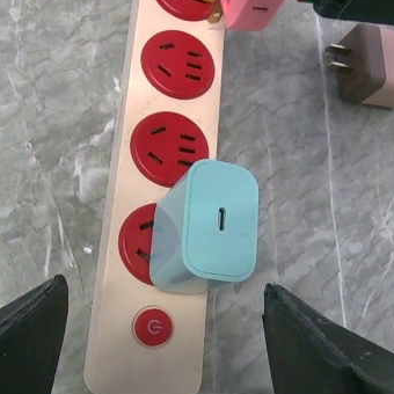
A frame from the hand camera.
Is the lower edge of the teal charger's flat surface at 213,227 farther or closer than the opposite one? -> Closer
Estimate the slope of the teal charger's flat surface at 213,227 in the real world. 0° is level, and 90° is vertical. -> 2°
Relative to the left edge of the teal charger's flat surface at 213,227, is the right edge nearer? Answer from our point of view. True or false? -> False
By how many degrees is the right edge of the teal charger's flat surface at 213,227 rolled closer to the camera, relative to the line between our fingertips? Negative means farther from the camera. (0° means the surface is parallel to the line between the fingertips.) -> -15
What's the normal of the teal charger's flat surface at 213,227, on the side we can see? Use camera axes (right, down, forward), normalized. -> (0.28, -0.30, -0.91)
